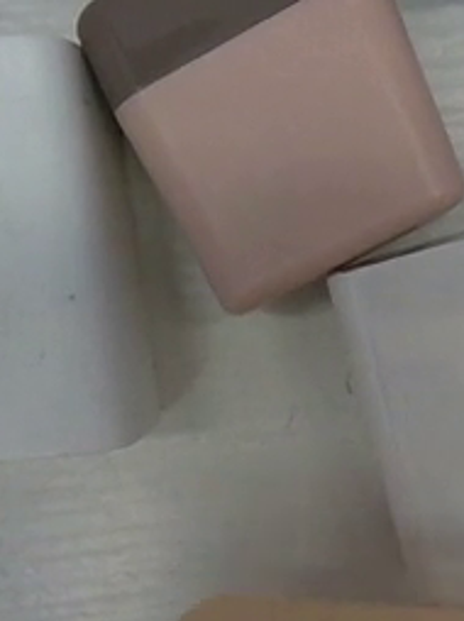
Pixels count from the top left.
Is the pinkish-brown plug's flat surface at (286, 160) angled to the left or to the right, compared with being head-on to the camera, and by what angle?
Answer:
left by 4 degrees
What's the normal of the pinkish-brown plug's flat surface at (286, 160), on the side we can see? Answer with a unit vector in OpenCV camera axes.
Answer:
[-0.13, 0.06, -0.99]
